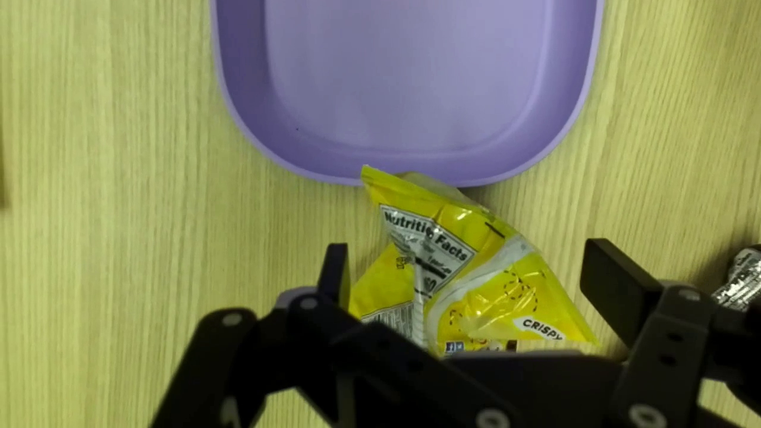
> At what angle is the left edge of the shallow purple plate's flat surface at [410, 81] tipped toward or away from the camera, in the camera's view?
Toward the camera by 4°
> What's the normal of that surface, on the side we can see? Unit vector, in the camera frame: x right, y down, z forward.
(0.00, 0.17, -0.99)
